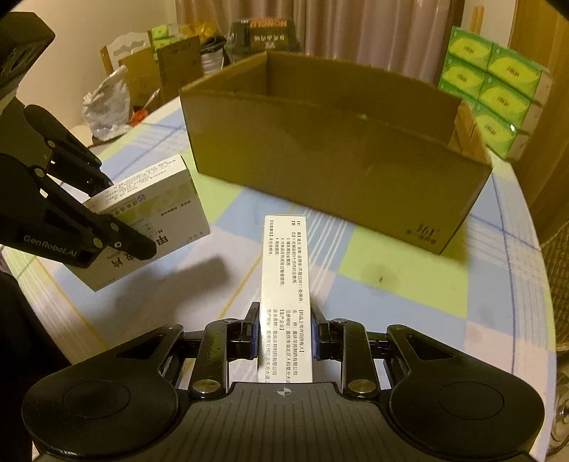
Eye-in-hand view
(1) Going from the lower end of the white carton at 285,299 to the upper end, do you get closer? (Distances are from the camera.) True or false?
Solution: false
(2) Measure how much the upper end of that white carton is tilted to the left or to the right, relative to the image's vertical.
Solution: 0°
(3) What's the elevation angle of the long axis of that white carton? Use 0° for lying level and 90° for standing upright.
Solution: 3°
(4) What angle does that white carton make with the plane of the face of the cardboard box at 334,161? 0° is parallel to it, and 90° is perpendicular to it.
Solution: 65°
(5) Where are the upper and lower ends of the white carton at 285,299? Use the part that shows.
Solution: 286,215 and 284,382
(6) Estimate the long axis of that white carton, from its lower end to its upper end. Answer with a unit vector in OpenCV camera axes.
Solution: x=0.01, y=-0.79, z=0.61
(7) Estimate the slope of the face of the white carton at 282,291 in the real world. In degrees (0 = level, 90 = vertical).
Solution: 3°
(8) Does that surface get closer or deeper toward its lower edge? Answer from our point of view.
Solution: closer
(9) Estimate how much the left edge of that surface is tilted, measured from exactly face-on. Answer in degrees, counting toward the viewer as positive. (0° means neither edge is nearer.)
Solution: -1
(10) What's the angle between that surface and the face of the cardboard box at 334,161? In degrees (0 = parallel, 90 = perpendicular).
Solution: 88°
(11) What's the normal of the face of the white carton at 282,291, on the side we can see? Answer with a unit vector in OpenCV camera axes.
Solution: x=0.00, y=-0.61, z=-0.79
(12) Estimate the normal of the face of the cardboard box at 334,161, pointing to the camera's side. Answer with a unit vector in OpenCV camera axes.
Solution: x=-0.43, y=0.69, z=-0.58
